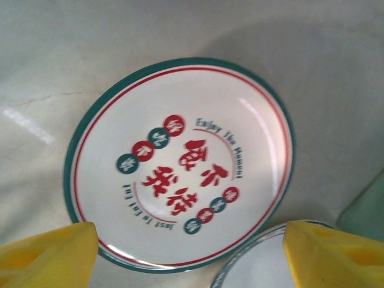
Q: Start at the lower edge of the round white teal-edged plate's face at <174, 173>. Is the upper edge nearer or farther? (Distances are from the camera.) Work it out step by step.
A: Normal (right, down, forward): x=0.30, y=0.34, z=-0.89
Result: Nearer
